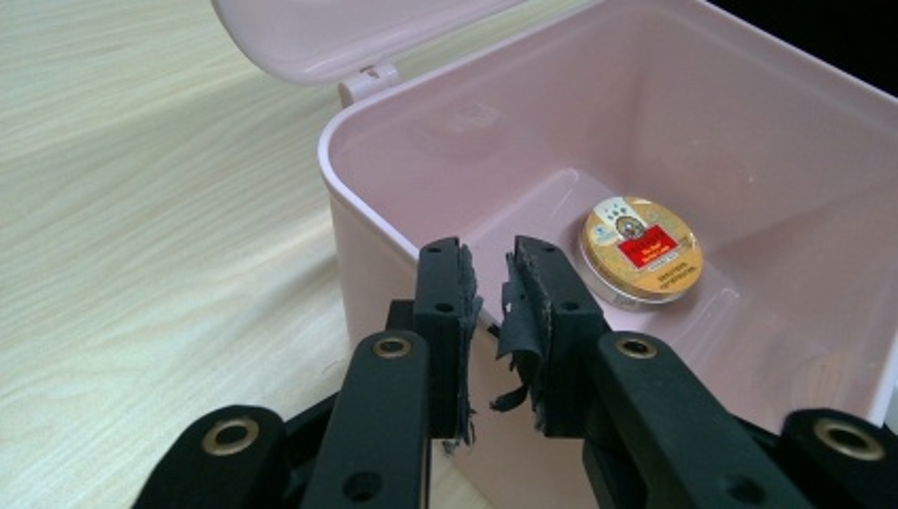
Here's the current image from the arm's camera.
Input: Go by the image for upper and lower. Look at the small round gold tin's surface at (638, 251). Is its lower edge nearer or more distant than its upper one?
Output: nearer
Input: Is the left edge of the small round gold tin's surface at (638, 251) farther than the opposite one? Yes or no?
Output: no
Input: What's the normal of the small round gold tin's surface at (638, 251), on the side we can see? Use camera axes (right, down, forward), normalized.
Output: x=0.12, y=-0.56, z=-0.82
